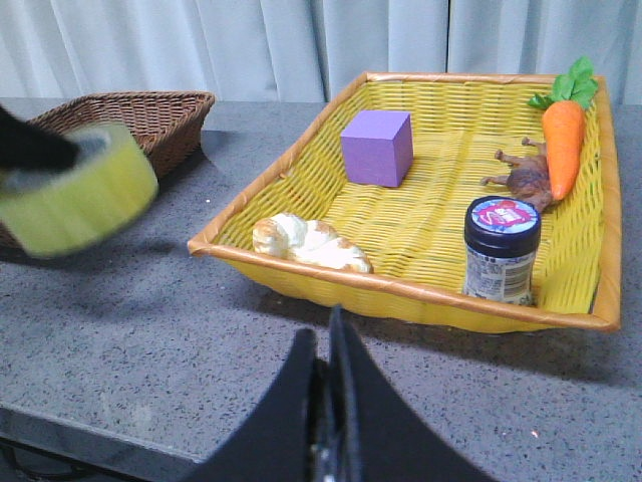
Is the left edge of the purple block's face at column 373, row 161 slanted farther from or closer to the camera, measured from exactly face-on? Farther.
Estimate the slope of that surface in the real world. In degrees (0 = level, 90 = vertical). 84°.
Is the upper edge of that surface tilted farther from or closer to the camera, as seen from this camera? Closer.
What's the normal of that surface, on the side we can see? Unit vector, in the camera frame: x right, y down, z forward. x=-0.40, y=0.64, z=-0.66
